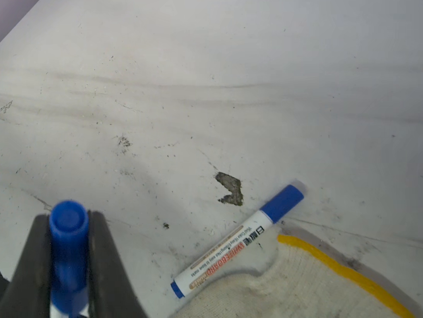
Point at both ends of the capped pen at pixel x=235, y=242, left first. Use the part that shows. x=174, y=293 and x=299, y=188
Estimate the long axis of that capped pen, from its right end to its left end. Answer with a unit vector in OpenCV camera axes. (-0.73, 0.65, -0.19)
